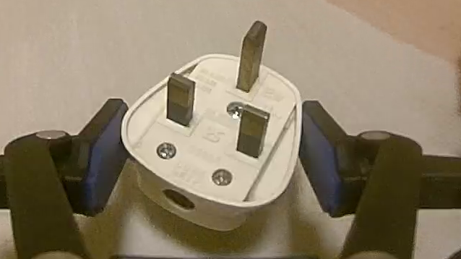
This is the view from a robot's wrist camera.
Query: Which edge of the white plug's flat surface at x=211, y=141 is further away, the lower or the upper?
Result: The upper edge.
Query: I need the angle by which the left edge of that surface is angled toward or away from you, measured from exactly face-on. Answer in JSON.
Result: {"direction": "toward", "degrees": 3}
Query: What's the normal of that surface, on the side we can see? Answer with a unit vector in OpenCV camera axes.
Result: [0.08, -0.49, -0.87]
